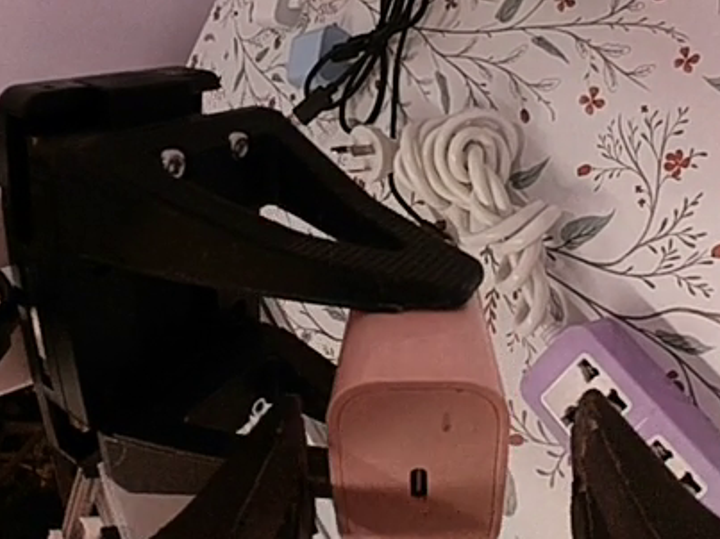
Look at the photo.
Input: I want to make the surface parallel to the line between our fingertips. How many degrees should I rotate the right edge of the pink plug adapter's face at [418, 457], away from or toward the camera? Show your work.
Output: Normal (right, down, forward): [-0.11, 0.41, -0.91]
Line between the fingertips: [0.99, -0.01, -0.13]
Result: 0 deg
